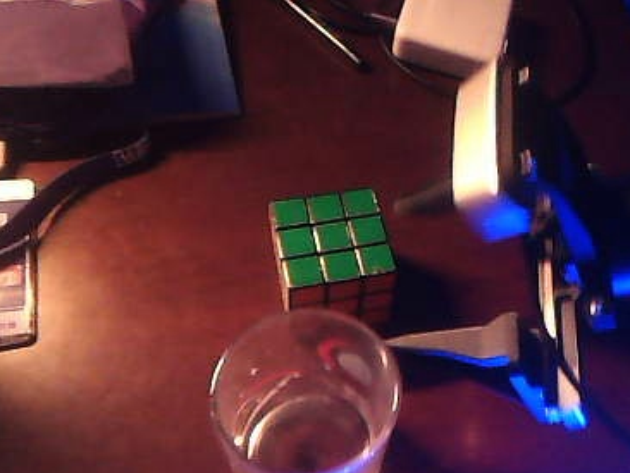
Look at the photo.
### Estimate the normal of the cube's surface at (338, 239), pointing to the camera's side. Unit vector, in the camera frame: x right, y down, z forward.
x=-0.02, y=-0.55, z=-0.84

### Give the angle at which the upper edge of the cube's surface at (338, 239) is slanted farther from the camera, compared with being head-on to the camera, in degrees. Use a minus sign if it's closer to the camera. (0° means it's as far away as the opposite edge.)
33

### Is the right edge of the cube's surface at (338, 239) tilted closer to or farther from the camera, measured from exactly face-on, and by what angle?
0 deg

